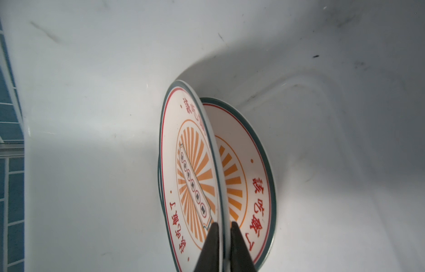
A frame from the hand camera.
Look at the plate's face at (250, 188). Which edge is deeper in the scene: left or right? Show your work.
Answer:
Normal (right, down, forward): (-0.67, -0.02, -0.74)
Result: Left.
